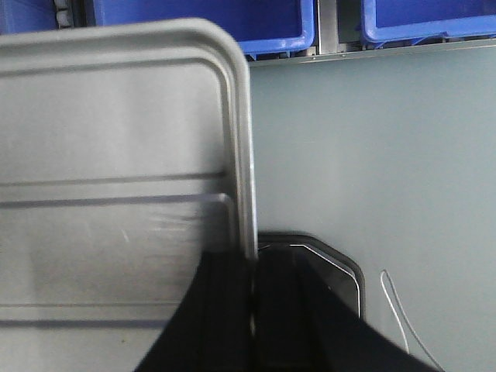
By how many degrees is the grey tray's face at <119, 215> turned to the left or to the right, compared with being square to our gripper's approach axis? left by 7°
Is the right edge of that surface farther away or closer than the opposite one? closer
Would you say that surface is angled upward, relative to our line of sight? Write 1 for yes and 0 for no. 0
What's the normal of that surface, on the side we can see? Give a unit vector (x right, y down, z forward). x=-0.11, y=0.18, z=-0.98
